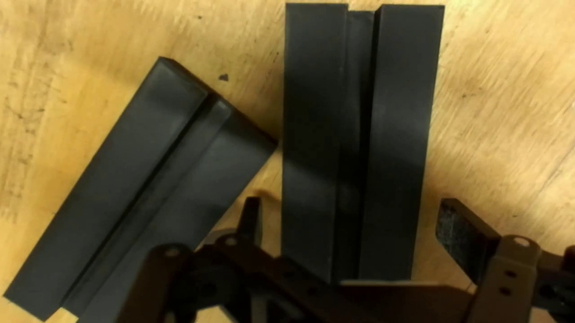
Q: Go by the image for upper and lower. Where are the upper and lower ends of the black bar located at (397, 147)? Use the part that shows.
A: (410, 3) and (384, 282)
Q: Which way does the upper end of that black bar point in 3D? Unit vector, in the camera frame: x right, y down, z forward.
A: (0.02, -0.98, -0.22)
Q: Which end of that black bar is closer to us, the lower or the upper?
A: upper
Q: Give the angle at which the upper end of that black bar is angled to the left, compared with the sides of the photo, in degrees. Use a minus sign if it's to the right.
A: -5
